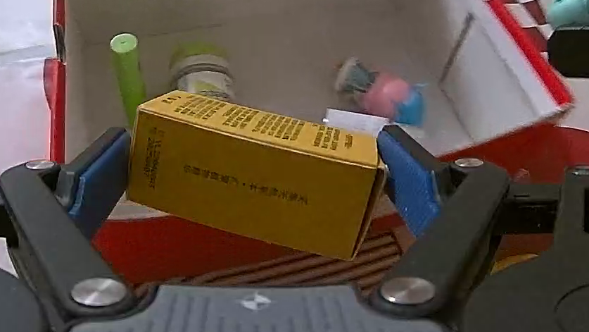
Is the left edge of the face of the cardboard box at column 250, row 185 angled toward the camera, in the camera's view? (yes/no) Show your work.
Normal (right, down, forward): [-0.14, 0.36, -0.92]
Result: No
